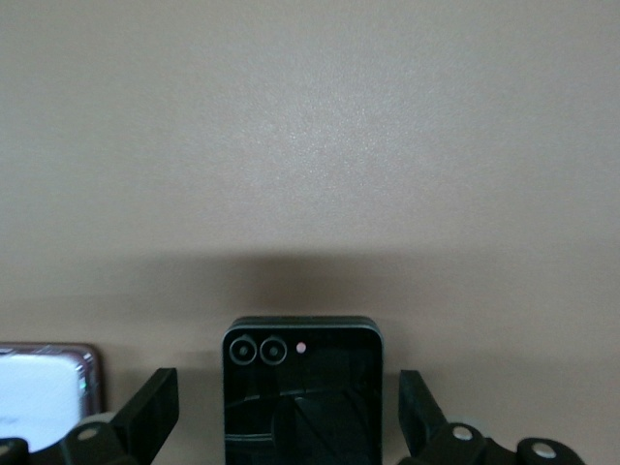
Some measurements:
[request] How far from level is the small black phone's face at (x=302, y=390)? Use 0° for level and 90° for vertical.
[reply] 2°
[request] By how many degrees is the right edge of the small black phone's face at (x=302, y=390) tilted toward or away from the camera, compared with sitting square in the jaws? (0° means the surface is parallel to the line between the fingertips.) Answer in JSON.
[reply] {"direction": "away", "degrees": 1}
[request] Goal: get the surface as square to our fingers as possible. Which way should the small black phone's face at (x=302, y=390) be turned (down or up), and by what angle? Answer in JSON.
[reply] {"turn": "down", "degrees": 1}
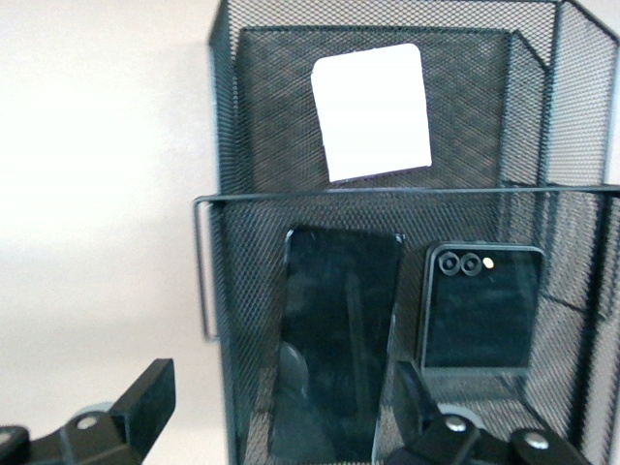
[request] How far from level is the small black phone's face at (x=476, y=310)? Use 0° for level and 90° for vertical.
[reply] 2°
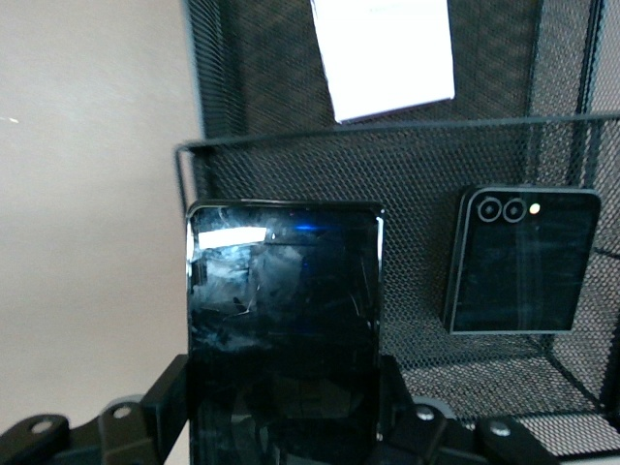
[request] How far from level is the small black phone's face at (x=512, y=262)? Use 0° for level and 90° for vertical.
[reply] 3°
